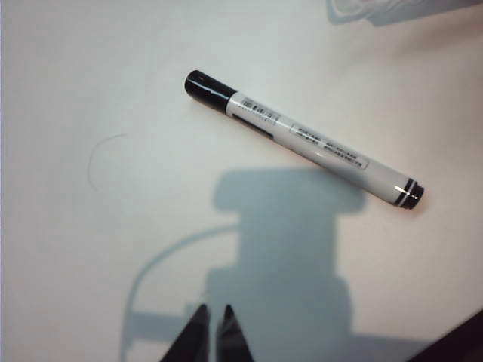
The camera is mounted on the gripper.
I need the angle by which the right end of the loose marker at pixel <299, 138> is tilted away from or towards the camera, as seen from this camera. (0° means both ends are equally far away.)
13° towards the camera
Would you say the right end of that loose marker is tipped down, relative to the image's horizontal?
yes
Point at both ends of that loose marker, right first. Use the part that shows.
<419, 201> and <186, 78>
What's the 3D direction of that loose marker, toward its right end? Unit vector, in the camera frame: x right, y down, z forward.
[0.82, 0.49, -0.29]
